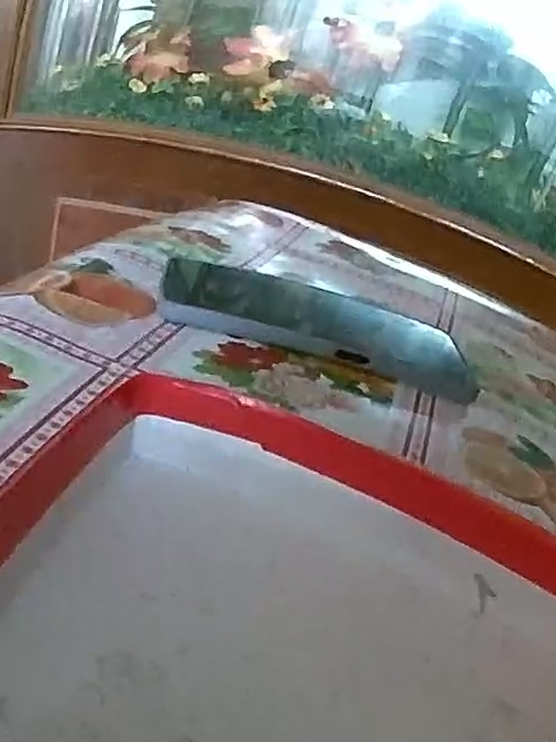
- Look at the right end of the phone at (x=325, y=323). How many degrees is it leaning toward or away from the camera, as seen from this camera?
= away from the camera by 11 deg
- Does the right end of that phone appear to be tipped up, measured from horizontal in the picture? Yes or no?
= no
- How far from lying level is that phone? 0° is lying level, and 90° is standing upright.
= 1 deg
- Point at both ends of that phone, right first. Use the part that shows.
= (x=483, y=380) and (x=162, y=282)
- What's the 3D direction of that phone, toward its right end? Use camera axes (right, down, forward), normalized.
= (0.95, 0.27, 0.15)
